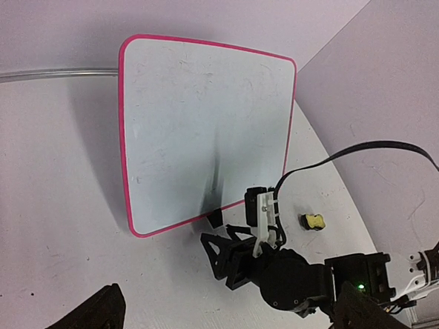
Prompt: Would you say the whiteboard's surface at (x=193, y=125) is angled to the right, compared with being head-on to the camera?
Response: Yes.

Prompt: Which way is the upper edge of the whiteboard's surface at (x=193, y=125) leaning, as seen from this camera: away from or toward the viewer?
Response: Toward the viewer.

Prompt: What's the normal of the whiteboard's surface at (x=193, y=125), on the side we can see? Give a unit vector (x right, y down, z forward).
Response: [0.67, 0.32, -0.67]

